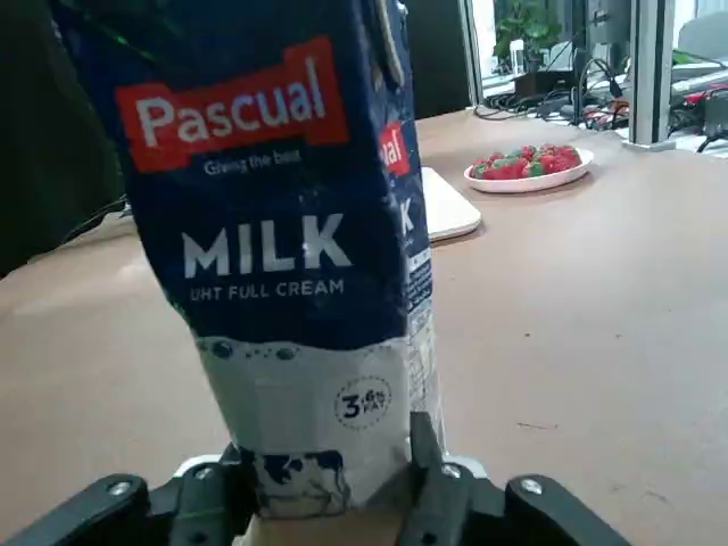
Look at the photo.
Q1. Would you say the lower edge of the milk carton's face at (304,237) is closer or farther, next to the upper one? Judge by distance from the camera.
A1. farther

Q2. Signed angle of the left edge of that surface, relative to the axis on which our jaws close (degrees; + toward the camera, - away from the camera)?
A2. 0

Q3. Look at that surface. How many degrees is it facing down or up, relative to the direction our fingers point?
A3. 12° down

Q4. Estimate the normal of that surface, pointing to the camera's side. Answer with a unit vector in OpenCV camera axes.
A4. x=0.00, y=0.31, z=-0.95

